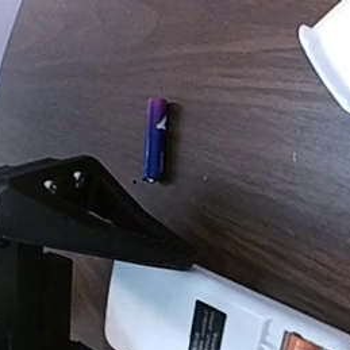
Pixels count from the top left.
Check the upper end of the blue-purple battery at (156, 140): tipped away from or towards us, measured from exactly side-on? Away
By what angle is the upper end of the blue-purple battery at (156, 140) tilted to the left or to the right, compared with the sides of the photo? 4° right
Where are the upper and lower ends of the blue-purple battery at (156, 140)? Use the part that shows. (159, 99) and (153, 181)
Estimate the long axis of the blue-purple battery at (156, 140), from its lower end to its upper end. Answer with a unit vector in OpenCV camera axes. x=0.03, y=-0.98, z=0.20
